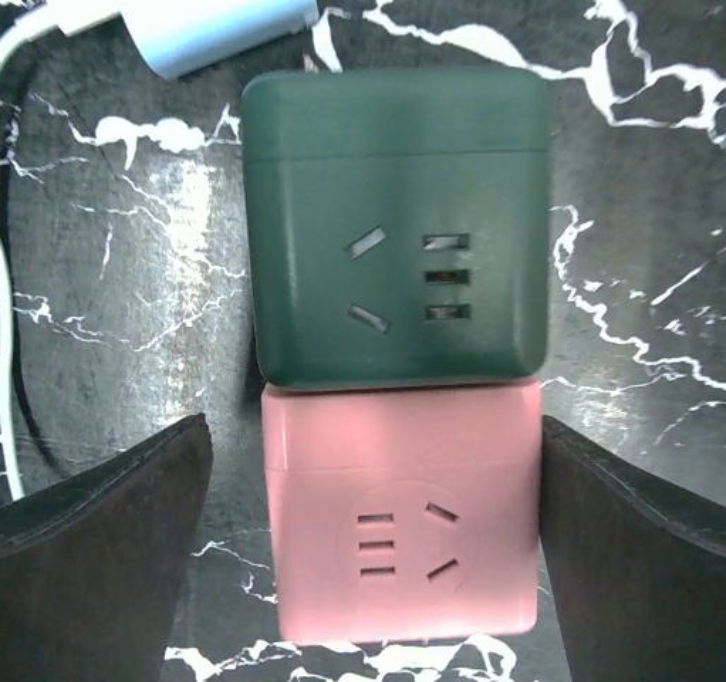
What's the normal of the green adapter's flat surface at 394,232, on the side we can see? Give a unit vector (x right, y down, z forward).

x=0.00, y=0.15, z=-0.99

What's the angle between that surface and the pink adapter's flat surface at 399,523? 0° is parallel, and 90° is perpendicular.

1 degree

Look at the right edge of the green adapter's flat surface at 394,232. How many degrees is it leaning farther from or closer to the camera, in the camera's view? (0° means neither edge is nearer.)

Farther by 3 degrees

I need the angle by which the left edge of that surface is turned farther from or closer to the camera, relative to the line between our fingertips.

0 degrees

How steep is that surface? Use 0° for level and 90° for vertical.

6 degrees

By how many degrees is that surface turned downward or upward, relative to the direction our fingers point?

Up by 41 degrees

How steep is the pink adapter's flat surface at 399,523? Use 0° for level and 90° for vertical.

6 degrees

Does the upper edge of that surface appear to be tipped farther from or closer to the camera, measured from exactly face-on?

Closer

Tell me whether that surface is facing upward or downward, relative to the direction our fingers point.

Up

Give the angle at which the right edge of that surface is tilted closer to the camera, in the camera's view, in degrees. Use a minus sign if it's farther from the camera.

-4

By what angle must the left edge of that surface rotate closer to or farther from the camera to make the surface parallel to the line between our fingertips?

Turn it farther from the camera by 1 degree

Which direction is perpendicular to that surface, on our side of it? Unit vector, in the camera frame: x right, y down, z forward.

x=0.01, y=0.13, z=-0.99

